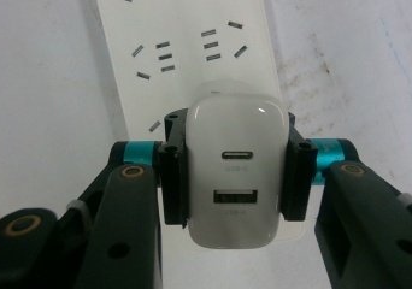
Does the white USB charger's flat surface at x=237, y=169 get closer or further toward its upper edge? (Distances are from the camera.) closer
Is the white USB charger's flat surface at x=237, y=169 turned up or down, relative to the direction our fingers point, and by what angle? 4° up
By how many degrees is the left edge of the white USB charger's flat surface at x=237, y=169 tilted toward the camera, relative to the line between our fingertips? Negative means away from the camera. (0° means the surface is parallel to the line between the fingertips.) -2
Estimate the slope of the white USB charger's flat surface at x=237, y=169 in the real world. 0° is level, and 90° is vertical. 9°
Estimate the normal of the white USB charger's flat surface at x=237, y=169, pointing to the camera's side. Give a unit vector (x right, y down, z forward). (-0.03, 0.24, -0.97)
